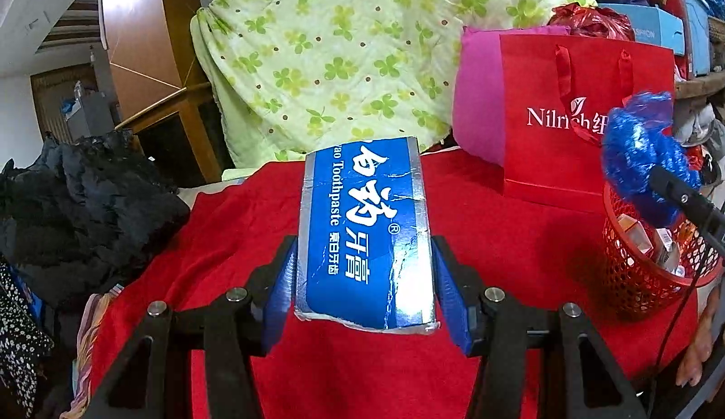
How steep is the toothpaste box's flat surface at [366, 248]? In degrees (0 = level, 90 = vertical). 33°
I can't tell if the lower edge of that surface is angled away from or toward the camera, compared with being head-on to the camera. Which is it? Toward
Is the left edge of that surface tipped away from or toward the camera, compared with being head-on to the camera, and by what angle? Away by 5°
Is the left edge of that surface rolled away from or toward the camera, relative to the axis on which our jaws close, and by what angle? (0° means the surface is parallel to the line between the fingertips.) Away by 7°
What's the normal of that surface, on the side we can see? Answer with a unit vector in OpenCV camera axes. x=-0.10, y=-0.43, z=-0.90
